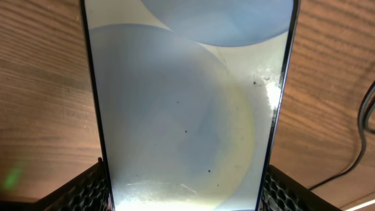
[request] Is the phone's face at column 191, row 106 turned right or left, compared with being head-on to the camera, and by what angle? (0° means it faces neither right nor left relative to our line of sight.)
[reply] 2 degrees right.
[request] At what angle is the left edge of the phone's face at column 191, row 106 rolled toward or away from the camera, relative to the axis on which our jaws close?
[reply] 1 degree toward the camera.
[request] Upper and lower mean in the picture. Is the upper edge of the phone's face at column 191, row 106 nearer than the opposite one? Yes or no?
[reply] Yes.
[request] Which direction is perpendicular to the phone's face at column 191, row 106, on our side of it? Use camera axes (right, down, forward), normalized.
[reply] [0.01, 0.38, -0.93]
